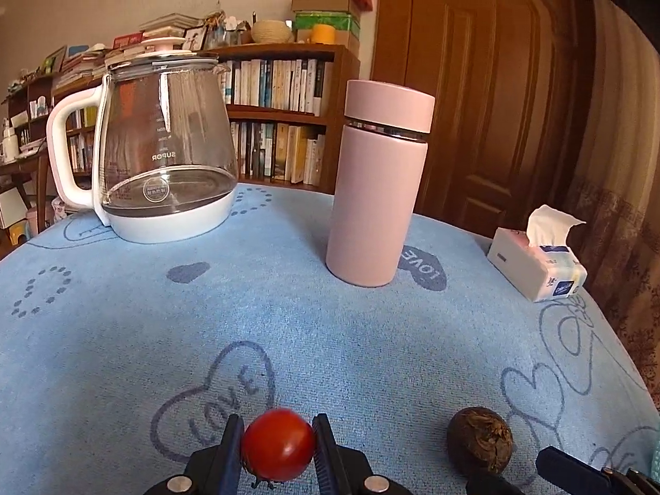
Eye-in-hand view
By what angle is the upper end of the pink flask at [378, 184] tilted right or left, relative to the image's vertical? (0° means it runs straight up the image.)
right by 12°

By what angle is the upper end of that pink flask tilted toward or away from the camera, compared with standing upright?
0°

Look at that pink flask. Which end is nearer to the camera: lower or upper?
upper

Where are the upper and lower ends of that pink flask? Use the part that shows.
[395, 85] and [355, 284]

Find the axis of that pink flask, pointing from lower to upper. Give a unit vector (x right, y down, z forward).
x=0.16, y=-0.87, z=-0.46

